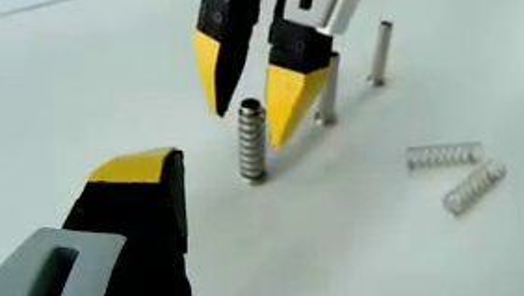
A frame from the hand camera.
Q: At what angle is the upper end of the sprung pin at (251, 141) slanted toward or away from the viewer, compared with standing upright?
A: Toward by 1 degree
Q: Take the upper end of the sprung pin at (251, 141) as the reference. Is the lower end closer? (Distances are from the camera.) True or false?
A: False
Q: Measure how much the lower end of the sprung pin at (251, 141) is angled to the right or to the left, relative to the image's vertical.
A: 0 degrees
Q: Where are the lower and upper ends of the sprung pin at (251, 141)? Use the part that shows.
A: (252, 183) and (251, 99)
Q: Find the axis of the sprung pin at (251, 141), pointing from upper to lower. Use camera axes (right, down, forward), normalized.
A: [-0.03, 0.72, 0.70]
